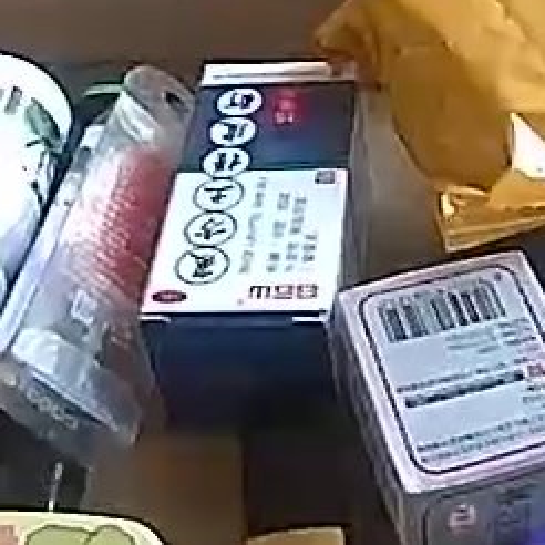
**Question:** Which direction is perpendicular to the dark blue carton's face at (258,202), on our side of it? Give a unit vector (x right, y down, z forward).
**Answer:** [-0.13, -0.70, -0.70]

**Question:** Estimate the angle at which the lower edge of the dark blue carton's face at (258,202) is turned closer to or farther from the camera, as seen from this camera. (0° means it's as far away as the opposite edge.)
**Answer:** closer to the camera by 48°

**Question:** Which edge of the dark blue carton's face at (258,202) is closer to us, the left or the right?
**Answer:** the right edge

